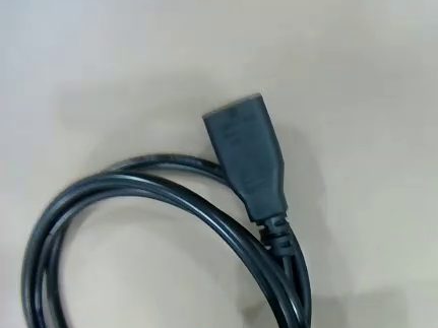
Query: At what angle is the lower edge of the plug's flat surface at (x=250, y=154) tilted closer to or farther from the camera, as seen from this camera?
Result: closer by 3°
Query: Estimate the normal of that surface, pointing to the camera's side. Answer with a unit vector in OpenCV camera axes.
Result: [-0.13, -0.03, -0.99]
